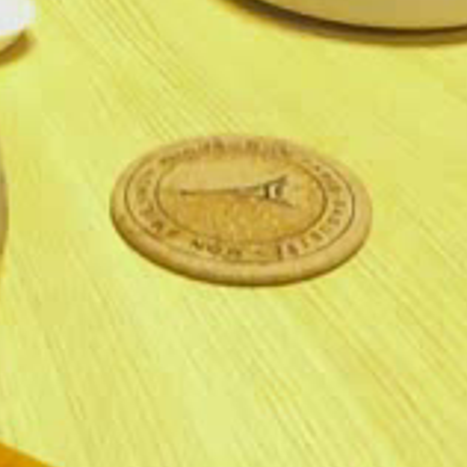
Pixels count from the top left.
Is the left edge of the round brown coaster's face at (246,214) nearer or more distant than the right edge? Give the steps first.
Normal (right, down, forward): x=0.09, y=-0.80, z=-0.60
Result: Nearer.
